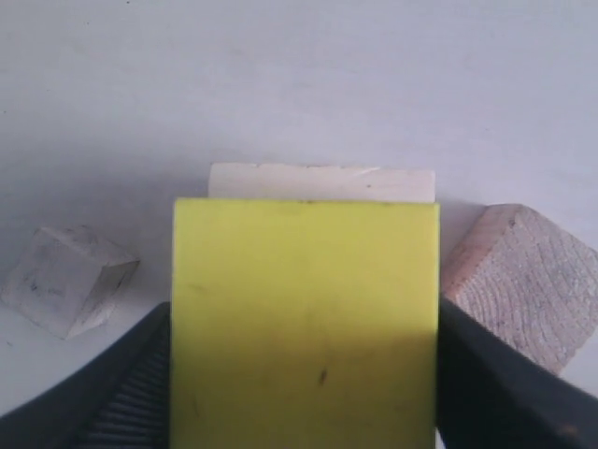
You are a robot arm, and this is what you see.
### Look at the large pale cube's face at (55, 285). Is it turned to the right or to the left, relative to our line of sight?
left

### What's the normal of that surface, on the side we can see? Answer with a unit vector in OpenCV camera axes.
x=-0.11, y=0.01, z=-0.99

